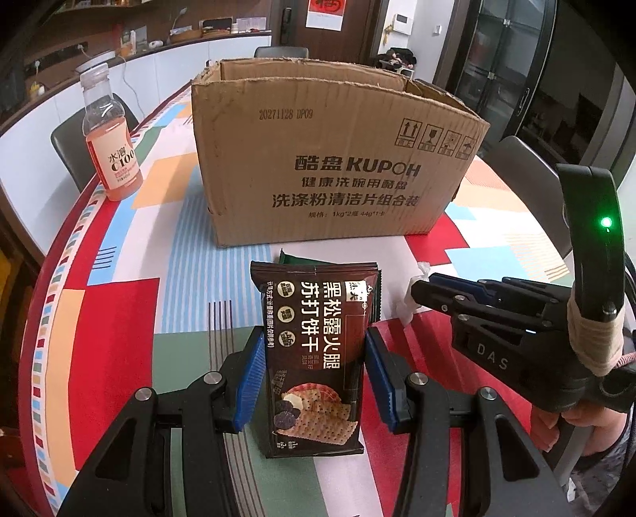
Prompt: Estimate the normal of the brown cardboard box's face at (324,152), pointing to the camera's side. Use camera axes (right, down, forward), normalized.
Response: [0.19, 0.80, -0.57]

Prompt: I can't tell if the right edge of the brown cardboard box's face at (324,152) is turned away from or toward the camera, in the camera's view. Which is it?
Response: Away.

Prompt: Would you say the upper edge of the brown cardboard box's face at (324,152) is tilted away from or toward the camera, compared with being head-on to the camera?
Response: Toward.

